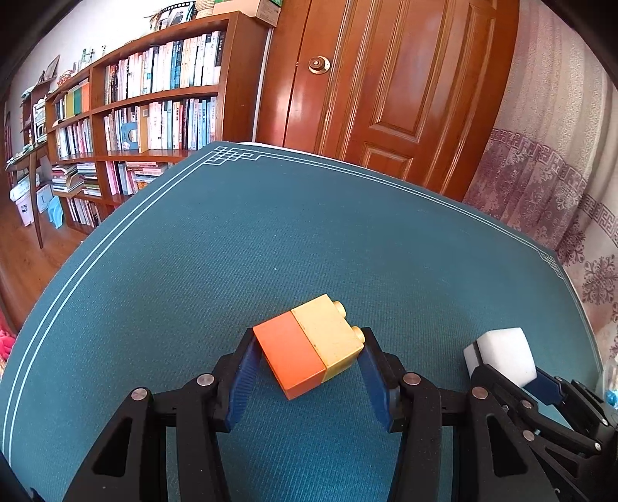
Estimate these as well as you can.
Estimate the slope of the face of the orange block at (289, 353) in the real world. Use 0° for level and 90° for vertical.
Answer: 10°
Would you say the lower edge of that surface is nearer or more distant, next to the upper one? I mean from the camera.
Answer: nearer
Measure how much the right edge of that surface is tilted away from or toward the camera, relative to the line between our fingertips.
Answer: 0°
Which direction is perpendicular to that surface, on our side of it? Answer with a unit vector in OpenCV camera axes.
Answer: x=0.01, y=-0.67, z=-0.74
